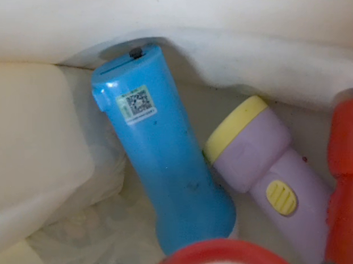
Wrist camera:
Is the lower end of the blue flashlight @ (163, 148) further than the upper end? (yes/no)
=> Yes.
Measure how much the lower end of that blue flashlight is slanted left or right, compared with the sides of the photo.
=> Right by 21 degrees.
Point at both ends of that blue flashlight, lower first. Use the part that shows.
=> (202, 251) and (126, 52)
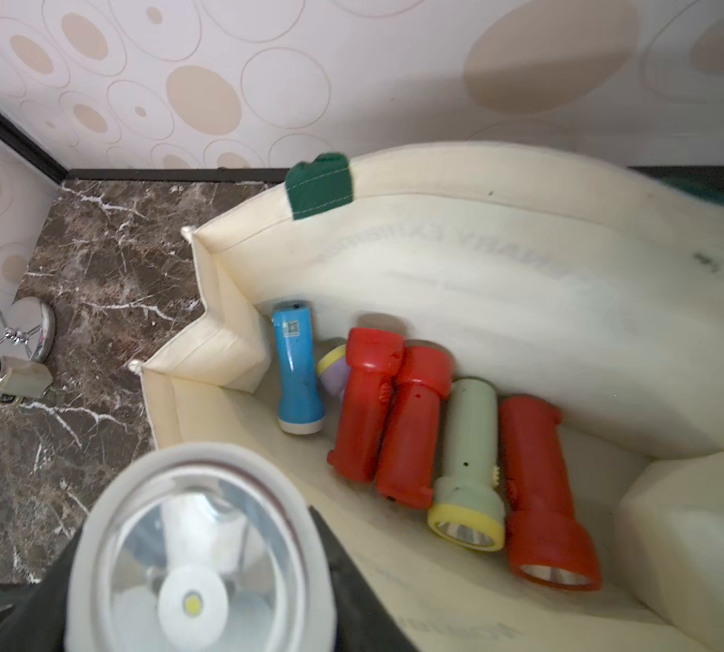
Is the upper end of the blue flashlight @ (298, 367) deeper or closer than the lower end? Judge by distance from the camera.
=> Closer.
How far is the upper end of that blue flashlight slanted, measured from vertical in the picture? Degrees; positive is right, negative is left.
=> -5
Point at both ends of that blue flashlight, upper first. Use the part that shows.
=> (292, 303) and (304, 434)
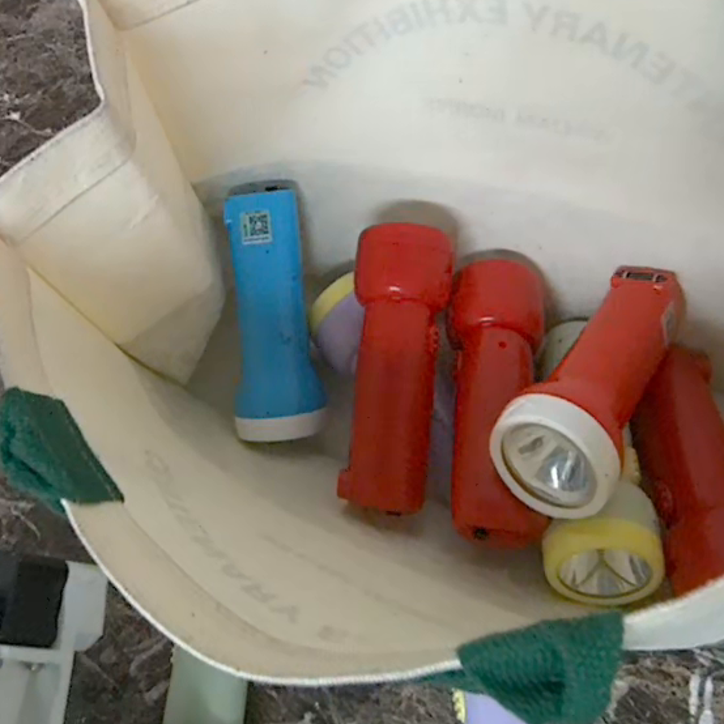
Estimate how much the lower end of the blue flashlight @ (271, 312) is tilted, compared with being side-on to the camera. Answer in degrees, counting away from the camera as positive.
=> 0
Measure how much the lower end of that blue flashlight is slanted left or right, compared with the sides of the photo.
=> Right by 7 degrees.
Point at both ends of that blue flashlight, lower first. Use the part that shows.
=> (286, 441) and (256, 184)
